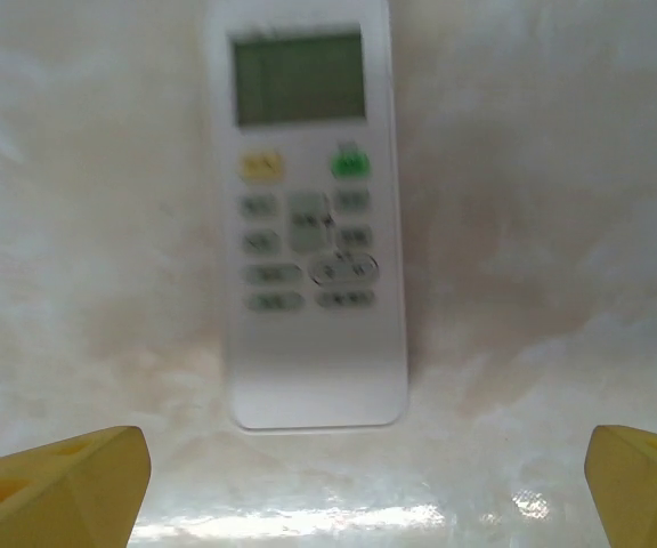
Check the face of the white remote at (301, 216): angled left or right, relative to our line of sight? Left
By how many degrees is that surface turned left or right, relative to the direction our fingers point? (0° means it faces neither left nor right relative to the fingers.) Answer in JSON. {"direction": "left", "degrees": 4}
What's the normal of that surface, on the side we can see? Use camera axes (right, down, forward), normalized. (-0.15, 0.03, -0.99)
